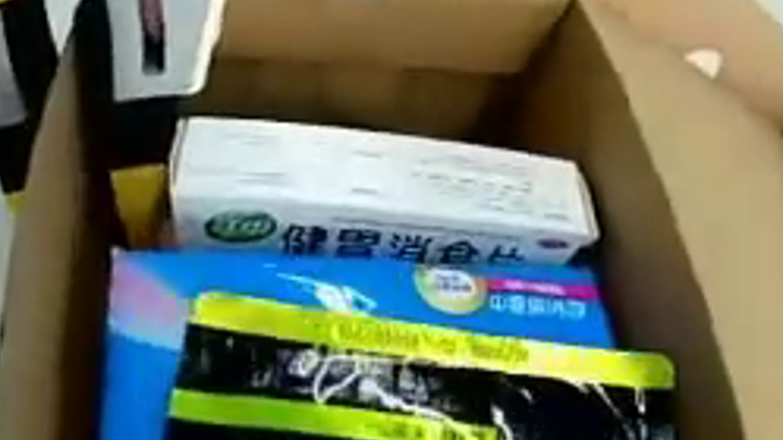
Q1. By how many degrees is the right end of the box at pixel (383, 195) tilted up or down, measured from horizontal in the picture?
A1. 5 degrees down

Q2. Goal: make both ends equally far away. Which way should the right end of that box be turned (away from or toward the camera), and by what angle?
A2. Turn it 12 degrees toward the camera

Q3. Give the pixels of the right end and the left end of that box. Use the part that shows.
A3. (597, 220) and (169, 184)

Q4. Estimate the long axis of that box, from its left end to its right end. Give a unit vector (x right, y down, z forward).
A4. [0.98, 0.08, 0.20]

